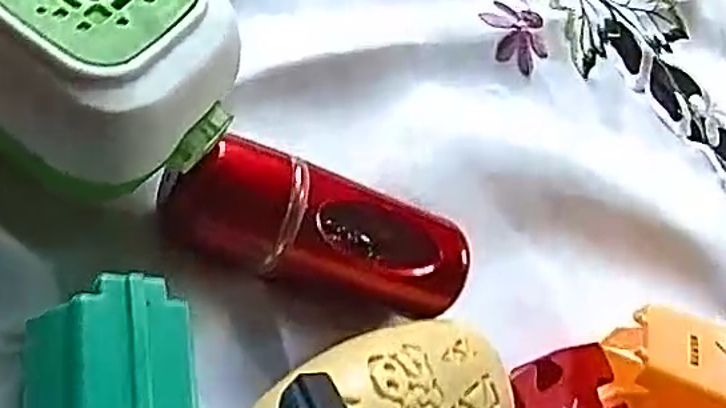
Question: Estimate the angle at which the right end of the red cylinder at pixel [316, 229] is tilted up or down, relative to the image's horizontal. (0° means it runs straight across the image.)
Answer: 19° down

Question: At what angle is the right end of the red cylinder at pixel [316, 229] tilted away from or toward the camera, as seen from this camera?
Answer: 23° away from the camera

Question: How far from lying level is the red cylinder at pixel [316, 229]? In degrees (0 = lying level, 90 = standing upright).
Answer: 0°

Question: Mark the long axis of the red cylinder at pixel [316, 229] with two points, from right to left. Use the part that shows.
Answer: [467, 280] and [164, 178]

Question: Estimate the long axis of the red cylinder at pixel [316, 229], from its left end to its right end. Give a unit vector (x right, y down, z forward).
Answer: x=0.85, y=0.30, z=0.42

